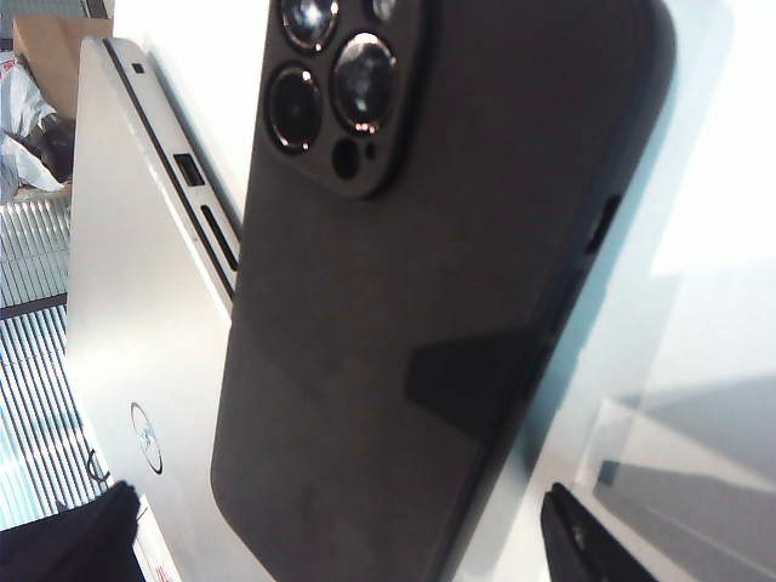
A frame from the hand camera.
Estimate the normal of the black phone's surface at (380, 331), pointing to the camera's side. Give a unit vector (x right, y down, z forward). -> (-0.65, 0.21, -0.73)
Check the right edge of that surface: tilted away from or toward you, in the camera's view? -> toward me
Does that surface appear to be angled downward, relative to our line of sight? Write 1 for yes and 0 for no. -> 1
